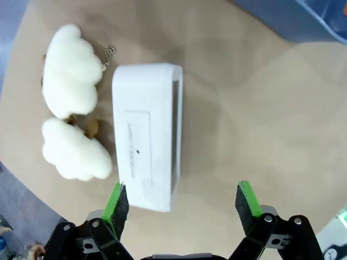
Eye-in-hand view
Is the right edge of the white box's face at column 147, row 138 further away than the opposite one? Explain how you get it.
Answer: Normal (right, down, forward): [-0.08, 0.28, -0.96]
Result: No.
